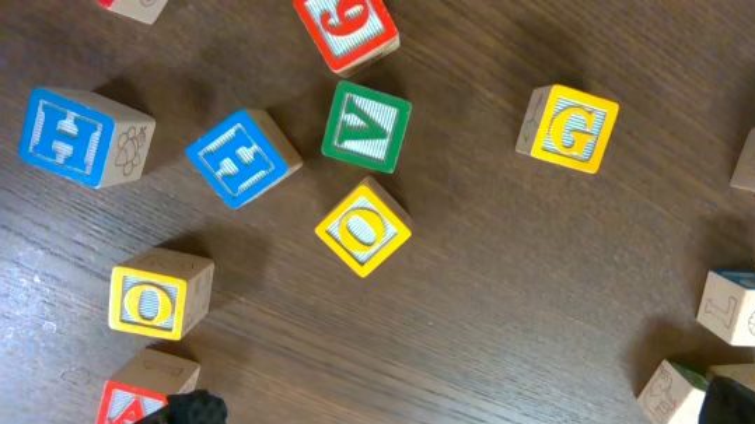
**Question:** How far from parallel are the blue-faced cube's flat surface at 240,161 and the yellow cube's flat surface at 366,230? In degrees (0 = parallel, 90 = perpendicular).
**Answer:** 1°

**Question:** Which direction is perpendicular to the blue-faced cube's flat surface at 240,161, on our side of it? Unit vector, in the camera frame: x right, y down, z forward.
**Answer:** x=-0.07, y=0.21, z=-0.98

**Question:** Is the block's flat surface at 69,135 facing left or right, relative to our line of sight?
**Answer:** Left

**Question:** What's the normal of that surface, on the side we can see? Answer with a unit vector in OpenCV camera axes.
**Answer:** x=-0.08, y=0.18, z=-0.98

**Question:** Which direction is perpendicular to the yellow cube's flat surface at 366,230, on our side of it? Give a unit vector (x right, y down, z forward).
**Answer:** x=-0.06, y=0.20, z=-0.98

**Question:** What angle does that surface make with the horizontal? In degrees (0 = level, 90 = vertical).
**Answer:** 1°

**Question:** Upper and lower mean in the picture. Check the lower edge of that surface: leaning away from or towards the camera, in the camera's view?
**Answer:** Away

